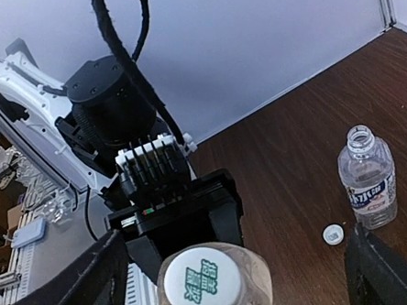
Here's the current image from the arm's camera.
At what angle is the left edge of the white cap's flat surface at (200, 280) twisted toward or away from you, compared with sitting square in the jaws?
away from me by 1 deg
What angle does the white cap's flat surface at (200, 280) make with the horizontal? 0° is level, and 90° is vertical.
25 deg
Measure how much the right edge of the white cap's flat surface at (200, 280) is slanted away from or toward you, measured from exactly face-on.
toward me by 8 deg
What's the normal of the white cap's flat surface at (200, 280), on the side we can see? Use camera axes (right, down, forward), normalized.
[-0.12, -0.50, -0.86]
